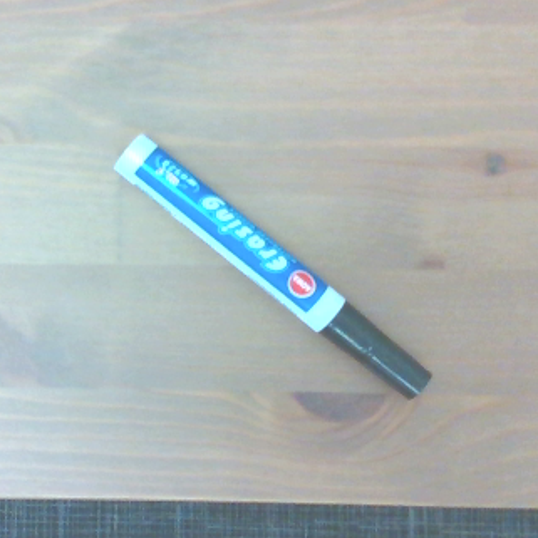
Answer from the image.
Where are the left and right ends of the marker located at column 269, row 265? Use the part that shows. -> column 125, row 149 and column 423, row 389
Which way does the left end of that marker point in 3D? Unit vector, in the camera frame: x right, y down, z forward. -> x=-0.77, y=-0.63, z=-0.12
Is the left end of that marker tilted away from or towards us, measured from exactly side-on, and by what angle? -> towards us by 7 deg
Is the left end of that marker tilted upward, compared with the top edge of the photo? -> yes
